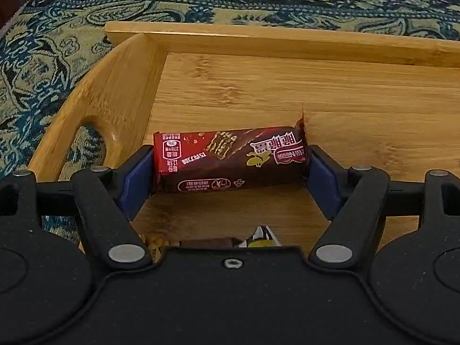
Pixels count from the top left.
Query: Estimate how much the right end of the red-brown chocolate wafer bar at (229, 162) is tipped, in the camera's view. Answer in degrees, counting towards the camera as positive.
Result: -4
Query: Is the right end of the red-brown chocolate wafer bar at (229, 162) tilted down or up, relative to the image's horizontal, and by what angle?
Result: 7 deg up
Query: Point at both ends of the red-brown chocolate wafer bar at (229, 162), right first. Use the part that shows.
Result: (308, 151) and (150, 169)
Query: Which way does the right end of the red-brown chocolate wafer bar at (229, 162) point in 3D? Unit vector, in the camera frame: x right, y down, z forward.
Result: x=0.99, y=-0.12, z=0.06
